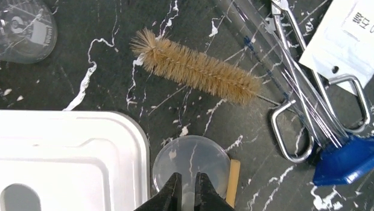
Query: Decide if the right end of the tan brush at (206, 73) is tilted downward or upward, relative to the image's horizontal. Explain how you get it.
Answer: Ends: right (278, 101); left (129, 44)
Result: Down
